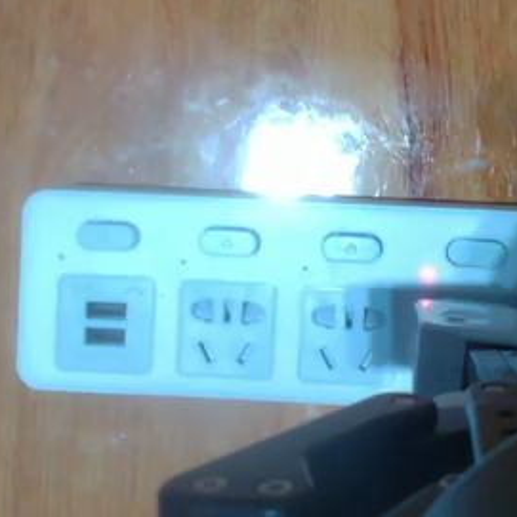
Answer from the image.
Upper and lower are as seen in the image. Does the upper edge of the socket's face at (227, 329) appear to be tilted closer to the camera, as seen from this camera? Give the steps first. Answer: Normal (right, down, forward): x=-0.15, y=0.14, z=-0.98
Result: Yes.
